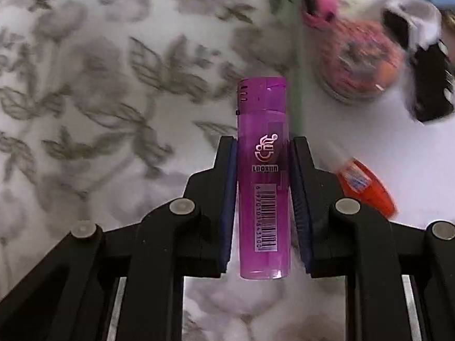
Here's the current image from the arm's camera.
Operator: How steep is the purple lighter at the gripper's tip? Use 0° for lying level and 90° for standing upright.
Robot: 11°.
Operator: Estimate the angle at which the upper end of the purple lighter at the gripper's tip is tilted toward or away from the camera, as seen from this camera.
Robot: 5° toward.
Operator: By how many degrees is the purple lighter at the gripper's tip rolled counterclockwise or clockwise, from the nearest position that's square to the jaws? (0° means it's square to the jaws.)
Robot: 1° counterclockwise.
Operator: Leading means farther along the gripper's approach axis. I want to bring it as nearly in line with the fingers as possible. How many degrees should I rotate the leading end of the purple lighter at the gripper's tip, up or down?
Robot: Turn it 59° down.
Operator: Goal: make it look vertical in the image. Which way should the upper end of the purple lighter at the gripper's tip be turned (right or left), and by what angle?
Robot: Turn it 1° right.
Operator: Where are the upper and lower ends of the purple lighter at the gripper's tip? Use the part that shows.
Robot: x=260, y=77 and x=263, y=279
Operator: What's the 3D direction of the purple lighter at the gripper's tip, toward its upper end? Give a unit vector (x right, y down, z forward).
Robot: [0.00, -1.00, -0.06]
